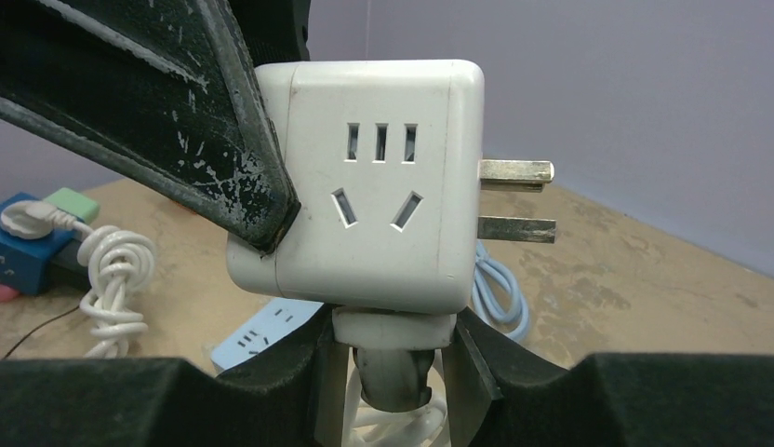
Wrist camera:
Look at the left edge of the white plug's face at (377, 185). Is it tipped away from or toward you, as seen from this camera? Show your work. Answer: Normal (right, down, forward): [-0.22, -0.03, -0.98]
Result: away from me
